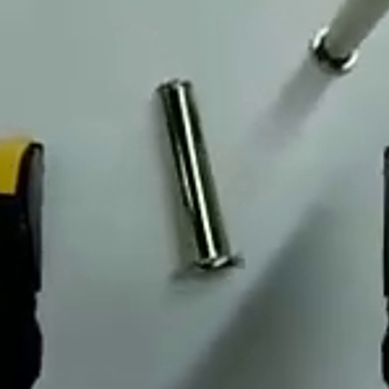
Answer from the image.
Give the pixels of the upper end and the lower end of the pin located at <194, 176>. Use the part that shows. <173, 81> and <216, 270>
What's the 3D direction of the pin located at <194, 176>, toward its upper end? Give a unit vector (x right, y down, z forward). x=-0.20, y=-0.95, z=0.22
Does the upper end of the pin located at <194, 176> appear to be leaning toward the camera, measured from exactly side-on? no
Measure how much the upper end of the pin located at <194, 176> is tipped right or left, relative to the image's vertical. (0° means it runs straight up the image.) 13 degrees left
